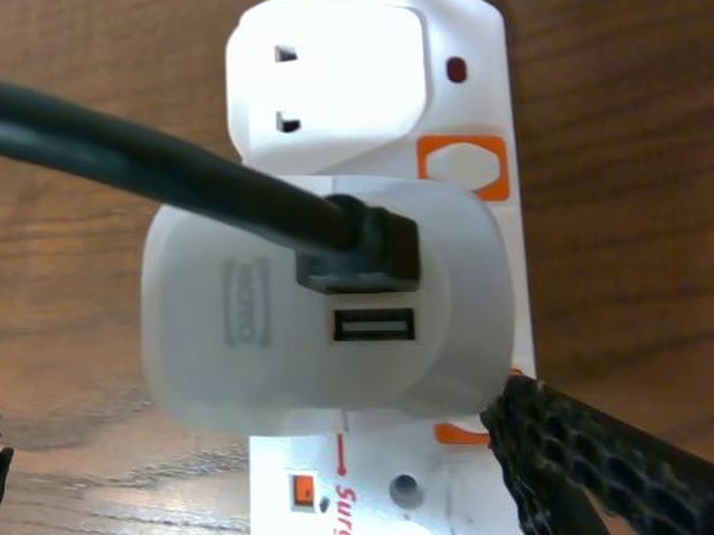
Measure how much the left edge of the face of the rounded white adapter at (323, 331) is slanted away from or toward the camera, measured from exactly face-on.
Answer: Away by 3 degrees
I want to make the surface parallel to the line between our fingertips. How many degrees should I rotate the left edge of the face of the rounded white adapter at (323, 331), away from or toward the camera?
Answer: Turn it toward the camera by 14 degrees
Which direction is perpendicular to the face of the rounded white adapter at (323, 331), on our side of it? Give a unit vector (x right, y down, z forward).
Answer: [0.01, -0.06, -1.00]
